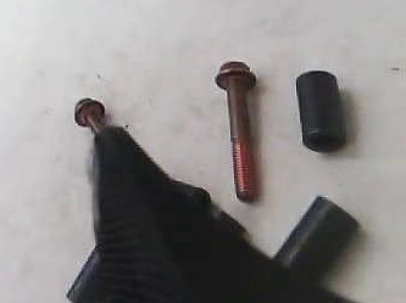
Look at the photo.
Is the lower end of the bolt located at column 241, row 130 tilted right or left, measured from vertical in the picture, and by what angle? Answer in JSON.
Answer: {"direction": "right", "degrees": 5}
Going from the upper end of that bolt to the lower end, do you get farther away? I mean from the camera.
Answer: No
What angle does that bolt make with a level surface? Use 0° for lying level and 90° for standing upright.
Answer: 4°
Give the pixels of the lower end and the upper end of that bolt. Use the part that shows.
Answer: column 247, row 202 and column 234, row 61
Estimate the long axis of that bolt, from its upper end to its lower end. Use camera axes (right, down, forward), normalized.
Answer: (0.00, 0.85, -0.53)
